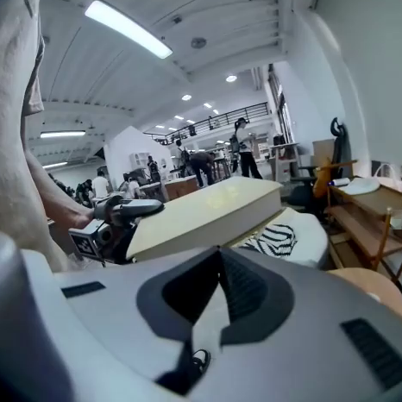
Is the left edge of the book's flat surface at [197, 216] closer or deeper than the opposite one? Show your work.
Normal (right, down, forward): [-0.30, -0.88, -0.36]
Result: Deeper.
